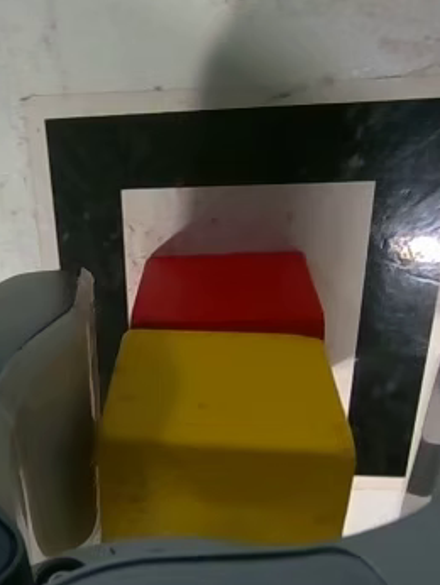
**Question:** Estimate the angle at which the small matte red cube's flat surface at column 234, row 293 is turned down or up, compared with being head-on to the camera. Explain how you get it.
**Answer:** Normal (right, down, forward): (-0.01, -0.92, -0.40)
Result: up by 67 deg

